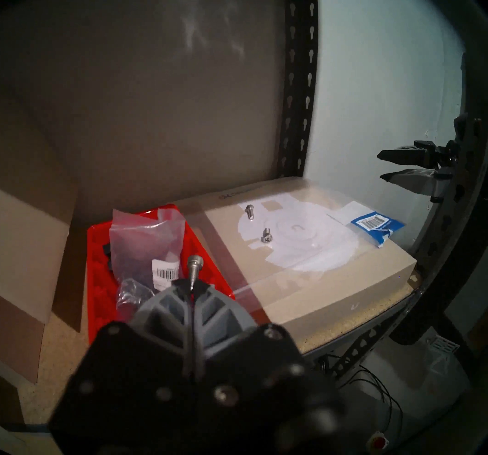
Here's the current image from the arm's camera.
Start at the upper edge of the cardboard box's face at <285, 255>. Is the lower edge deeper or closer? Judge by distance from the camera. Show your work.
Normal (right, down, forward): [0.04, -0.81, -0.59]
Result: Closer.
